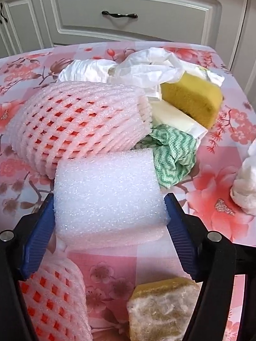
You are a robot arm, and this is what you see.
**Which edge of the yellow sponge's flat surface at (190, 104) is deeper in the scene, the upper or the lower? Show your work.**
Normal (right, down, forward): (-0.62, 0.64, -0.46)
Result: lower

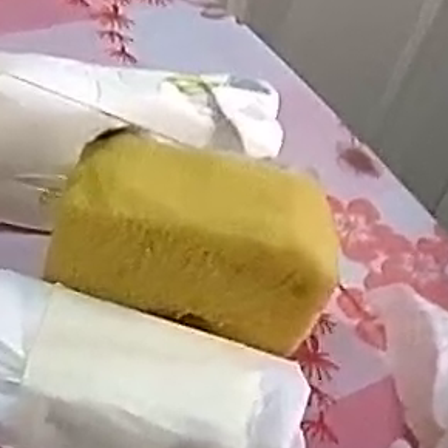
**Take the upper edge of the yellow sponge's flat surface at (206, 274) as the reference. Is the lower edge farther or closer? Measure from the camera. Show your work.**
Normal (right, down, forward): (-0.01, 0.63, -0.77)
Result: farther

